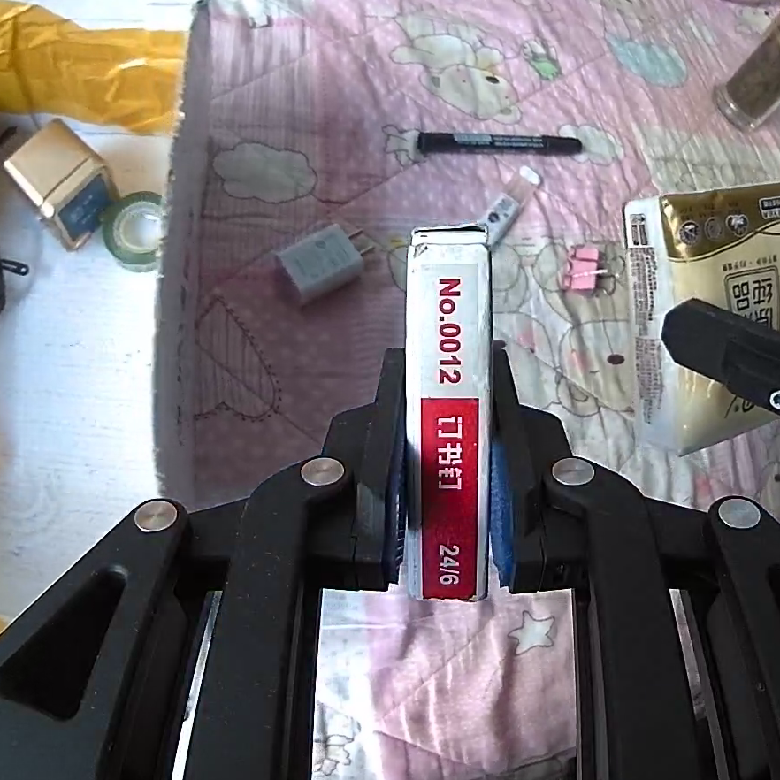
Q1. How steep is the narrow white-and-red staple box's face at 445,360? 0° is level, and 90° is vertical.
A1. 29°

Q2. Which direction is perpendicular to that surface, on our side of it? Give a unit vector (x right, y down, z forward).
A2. (-0.11, 0.16, -0.98)

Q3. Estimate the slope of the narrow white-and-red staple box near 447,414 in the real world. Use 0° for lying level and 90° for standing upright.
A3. 24°

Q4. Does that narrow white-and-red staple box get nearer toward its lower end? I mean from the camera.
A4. no

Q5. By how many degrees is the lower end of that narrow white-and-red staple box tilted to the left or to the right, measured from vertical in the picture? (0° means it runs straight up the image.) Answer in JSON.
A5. {"direction": "left", "degrees": 1}

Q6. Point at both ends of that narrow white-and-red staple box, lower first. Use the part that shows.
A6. 444,600 and 449,226

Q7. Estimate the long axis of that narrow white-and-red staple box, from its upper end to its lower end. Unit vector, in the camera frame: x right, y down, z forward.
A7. (0.00, 0.98, 0.20)

